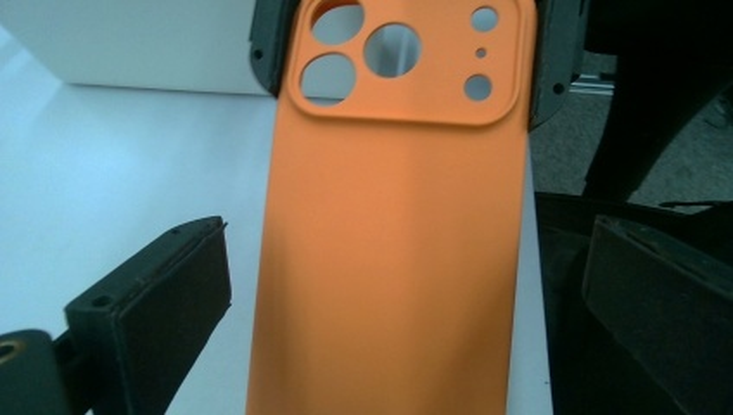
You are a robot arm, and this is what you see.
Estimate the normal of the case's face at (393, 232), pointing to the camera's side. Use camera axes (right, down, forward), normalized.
(-0.09, -0.07, -0.99)
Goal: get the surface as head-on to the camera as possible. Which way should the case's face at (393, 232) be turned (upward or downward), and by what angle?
0°
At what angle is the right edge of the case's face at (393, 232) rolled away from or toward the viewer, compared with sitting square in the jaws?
5° toward
